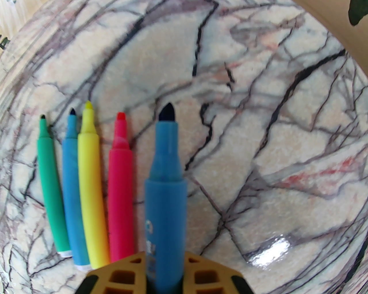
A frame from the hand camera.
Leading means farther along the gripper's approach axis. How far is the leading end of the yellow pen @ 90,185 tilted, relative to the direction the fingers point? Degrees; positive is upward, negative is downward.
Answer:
50
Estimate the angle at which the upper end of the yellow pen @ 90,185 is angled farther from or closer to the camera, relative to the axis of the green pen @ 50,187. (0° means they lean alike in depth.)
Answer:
7 deg closer
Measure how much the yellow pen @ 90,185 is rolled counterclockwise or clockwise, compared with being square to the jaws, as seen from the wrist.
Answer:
7 deg CCW
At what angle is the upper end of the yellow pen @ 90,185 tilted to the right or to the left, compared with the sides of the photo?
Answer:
4 deg left
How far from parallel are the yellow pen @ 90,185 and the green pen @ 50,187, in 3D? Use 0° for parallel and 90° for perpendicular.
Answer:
11 deg
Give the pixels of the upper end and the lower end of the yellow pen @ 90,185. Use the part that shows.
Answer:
89,101 and 101,268
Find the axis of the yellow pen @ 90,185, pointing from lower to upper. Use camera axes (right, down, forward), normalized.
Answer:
[-0.13, -0.97, 0.21]
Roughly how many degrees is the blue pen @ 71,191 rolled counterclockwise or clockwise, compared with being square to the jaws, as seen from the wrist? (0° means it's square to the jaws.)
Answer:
7 deg CCW
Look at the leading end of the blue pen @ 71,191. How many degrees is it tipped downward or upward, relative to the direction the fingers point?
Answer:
50 deg up
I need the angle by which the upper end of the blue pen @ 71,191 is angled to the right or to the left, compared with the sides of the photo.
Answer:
4 deg left
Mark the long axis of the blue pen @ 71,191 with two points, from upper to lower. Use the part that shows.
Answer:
72,108 and 83,271
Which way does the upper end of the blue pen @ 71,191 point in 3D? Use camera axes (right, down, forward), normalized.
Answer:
[-0.12, -0.97, 0.21]
